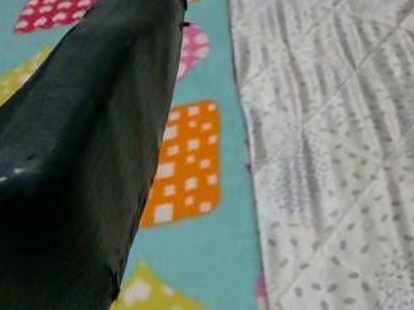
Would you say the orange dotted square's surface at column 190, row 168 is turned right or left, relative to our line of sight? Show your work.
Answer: Normal (right, down, forward): x=-0.24, y=-0.62, z=-0.75
Result: Left.
